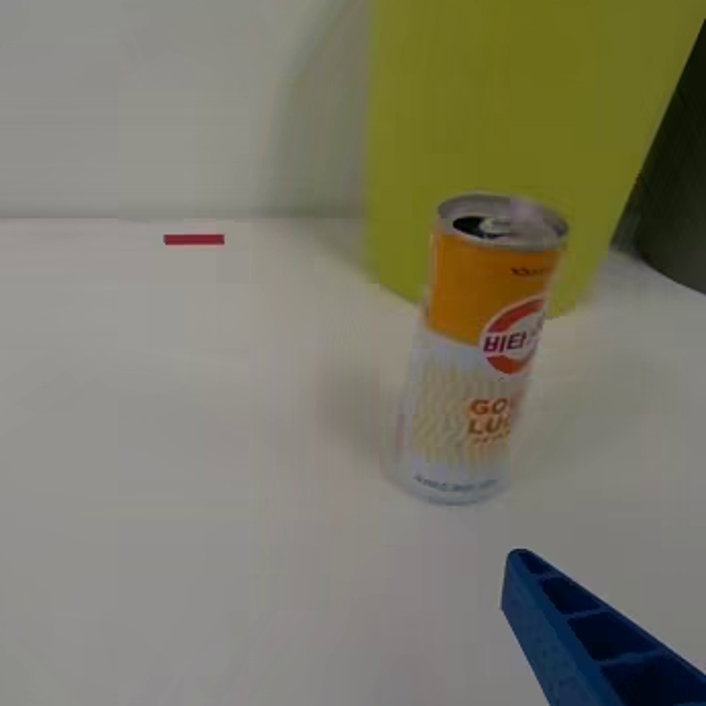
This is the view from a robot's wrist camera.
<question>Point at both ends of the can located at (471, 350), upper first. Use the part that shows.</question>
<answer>(506, 196) and (437, 501)</answer>
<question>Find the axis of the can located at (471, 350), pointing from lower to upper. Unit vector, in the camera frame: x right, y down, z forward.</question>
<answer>[0.11, -0.85, -0.52]</answer>
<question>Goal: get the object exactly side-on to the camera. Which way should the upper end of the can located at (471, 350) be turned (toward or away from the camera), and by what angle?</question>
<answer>Turn it away from the camera by 31°</answer>
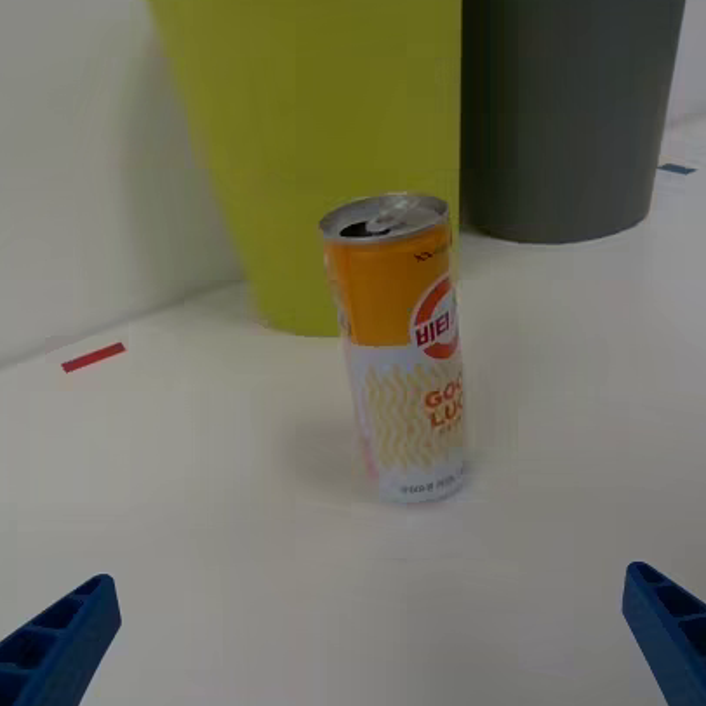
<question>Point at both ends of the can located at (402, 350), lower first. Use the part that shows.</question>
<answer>(424, 501) and (378, 195)</answer>
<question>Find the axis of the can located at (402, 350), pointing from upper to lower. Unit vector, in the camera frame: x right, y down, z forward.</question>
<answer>[0.17, 0.86, 0.48]</answer>
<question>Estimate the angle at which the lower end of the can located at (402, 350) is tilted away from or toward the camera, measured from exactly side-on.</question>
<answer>Away by 31°</answer>
